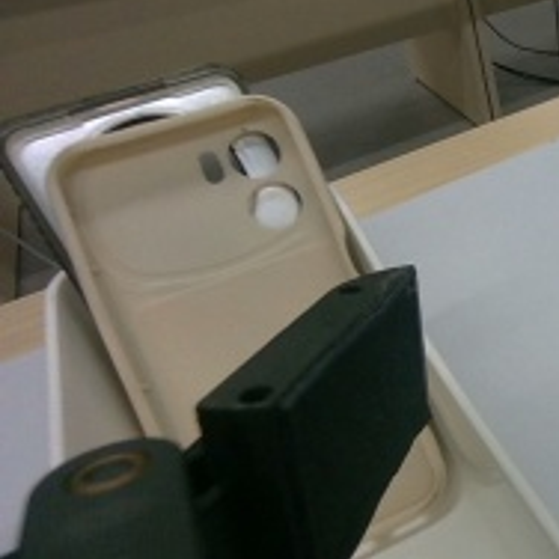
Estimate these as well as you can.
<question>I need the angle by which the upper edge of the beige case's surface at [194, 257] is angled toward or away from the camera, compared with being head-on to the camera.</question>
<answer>0 degrees.</answer>
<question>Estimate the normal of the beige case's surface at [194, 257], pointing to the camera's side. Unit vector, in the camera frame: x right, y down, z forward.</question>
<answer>[0.03, 0.03, -1.00]</answer>
